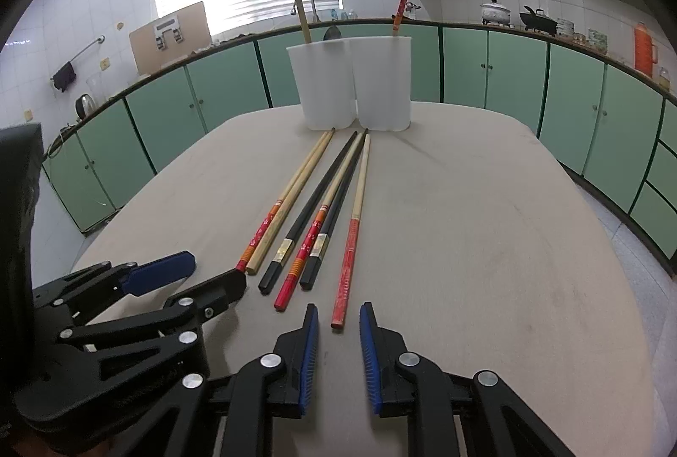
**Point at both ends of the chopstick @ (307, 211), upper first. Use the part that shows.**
(356, 131) and (261, 293)

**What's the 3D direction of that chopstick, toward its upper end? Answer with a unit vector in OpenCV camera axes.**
(0.27, -0.65, 0.71)

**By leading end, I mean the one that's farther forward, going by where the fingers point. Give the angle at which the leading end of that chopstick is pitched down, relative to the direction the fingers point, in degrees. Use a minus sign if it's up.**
-31

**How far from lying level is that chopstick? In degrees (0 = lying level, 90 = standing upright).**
1°.

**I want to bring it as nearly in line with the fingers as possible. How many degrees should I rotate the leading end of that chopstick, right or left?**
Turn it 18° left.

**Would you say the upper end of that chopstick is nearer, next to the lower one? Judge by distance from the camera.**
No.

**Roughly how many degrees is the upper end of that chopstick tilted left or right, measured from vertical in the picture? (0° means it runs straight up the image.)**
31° right.

